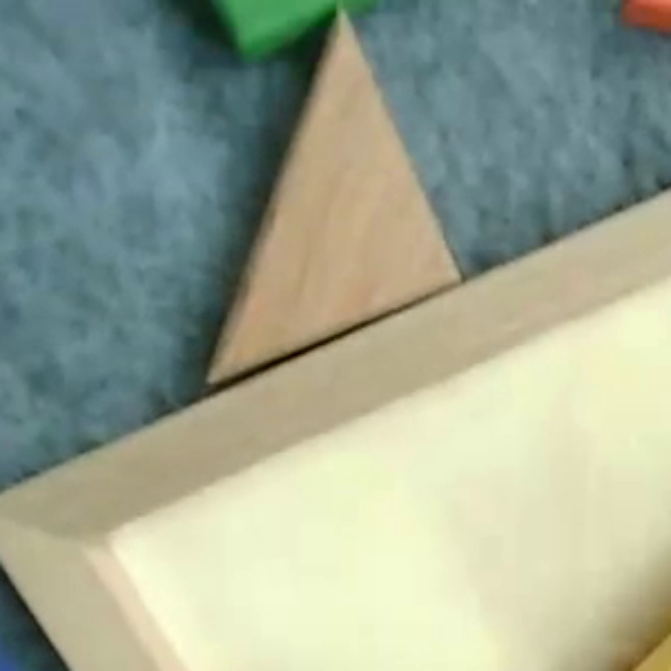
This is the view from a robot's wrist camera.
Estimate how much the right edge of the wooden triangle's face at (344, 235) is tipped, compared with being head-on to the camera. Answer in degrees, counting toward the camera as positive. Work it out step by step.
Normal (right, down, forward): (-0.01, 0.05, -1.00)
Result: 0
